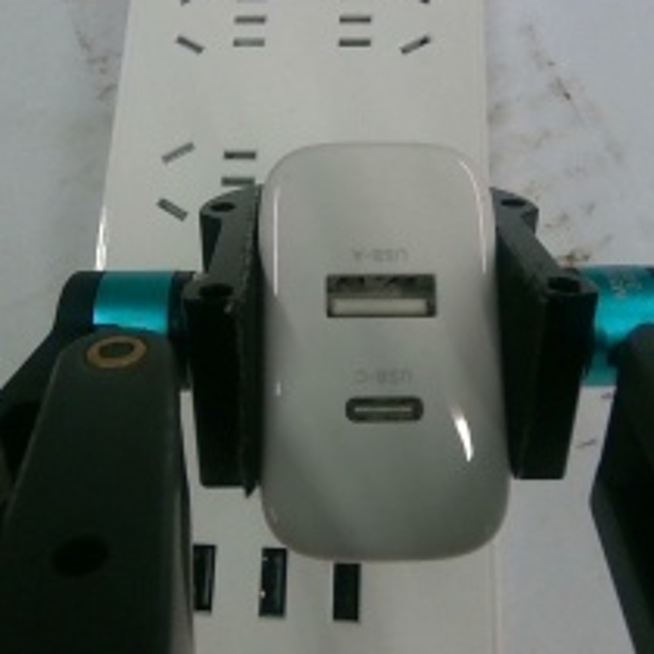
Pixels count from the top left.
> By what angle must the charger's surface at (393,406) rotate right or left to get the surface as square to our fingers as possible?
turn it 4 degrees right
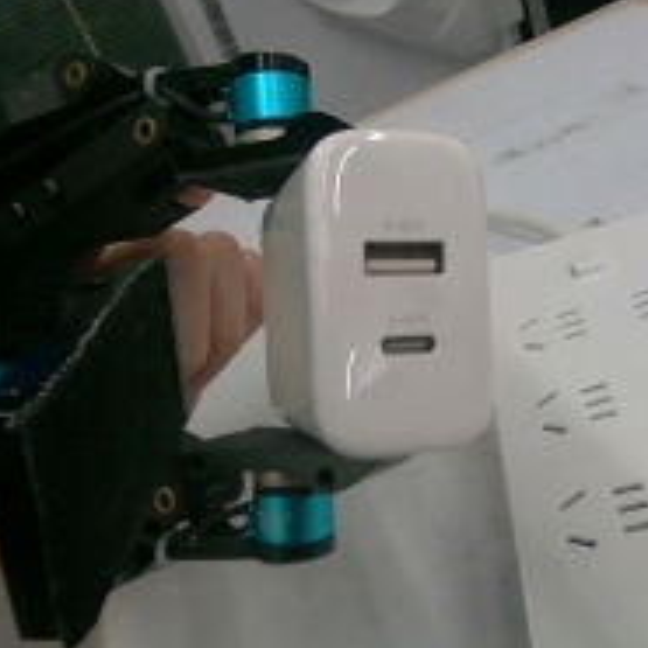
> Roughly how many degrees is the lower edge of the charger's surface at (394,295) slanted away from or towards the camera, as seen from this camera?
4 degrees towards the camera
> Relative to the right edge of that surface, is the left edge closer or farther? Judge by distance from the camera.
closer
